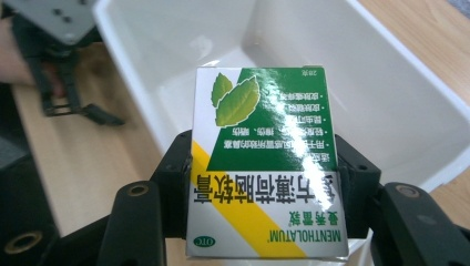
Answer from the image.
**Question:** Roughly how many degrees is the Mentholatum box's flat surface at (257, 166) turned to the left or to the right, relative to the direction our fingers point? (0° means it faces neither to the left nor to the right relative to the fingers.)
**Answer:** 4° left.

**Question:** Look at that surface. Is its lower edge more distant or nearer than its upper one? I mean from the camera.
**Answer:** Nearer.

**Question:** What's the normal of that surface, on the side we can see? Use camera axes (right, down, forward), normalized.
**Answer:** (-0.05, -0.33, -0.94)

